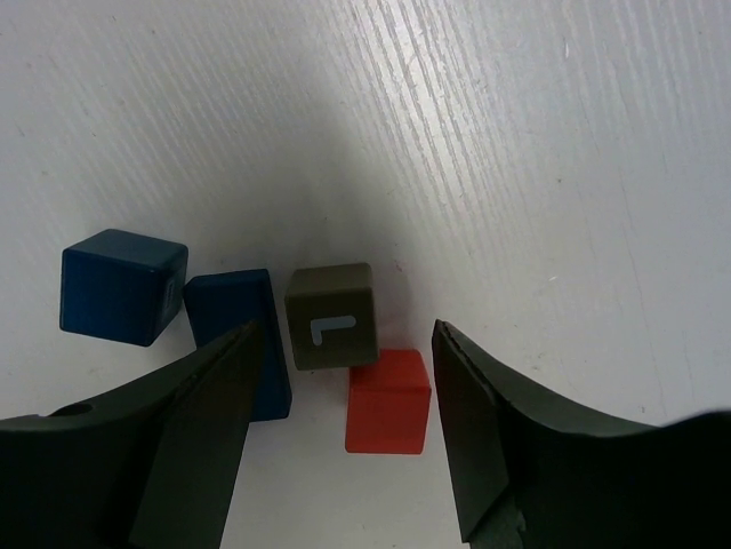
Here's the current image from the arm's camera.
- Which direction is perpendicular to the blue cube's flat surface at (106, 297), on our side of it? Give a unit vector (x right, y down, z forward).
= (0.05, 0.27, -0.96)
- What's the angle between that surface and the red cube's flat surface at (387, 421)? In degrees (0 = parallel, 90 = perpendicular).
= 1°
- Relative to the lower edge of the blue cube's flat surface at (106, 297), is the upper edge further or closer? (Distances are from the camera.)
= closer
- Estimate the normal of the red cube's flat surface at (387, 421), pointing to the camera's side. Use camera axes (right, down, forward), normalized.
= (0.04, 0.30, -0.95)
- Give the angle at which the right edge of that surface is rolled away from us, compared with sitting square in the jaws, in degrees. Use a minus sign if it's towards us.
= 2
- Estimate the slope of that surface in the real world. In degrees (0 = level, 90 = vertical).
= 1°
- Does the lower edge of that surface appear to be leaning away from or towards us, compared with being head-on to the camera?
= away from us
